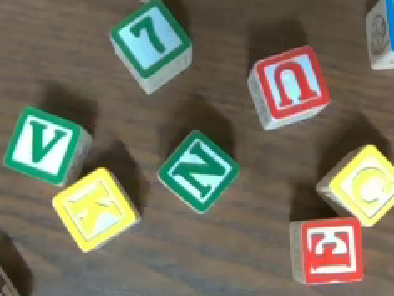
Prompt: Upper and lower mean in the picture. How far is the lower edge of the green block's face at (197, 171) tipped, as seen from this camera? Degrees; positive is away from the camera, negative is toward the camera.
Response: -6

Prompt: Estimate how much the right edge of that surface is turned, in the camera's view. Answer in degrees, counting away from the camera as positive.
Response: 0

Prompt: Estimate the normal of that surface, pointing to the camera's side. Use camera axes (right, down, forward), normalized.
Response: (0.01, -0.14, -0.99)

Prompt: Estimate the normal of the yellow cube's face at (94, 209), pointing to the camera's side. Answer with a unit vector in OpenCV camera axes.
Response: (0.03, -0.12, -0.99)

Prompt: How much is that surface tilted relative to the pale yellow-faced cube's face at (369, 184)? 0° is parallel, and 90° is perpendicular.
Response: 1 deg

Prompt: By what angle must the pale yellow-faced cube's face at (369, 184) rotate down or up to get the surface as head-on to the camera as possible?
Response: Turn it down by 3 deg

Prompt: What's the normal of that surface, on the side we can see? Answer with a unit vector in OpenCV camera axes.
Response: (0.01, -0.12, -0.99)

